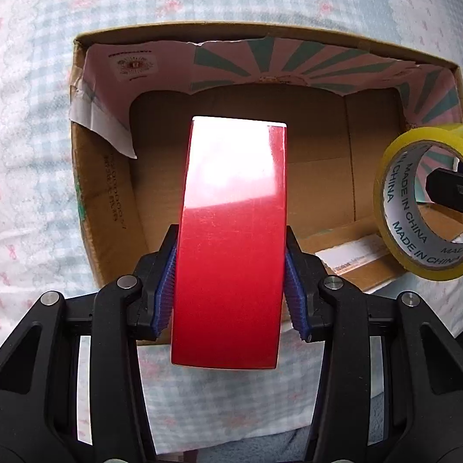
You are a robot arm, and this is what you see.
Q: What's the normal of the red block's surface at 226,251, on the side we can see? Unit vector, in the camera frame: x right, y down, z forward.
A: x=0.09, y=-0.06, z=-0.99
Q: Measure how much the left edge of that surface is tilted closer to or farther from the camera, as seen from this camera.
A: 4 deg closer.
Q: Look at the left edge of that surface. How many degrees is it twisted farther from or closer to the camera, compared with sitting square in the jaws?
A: 4 deg closer.
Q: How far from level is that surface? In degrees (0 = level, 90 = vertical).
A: 20 deg.
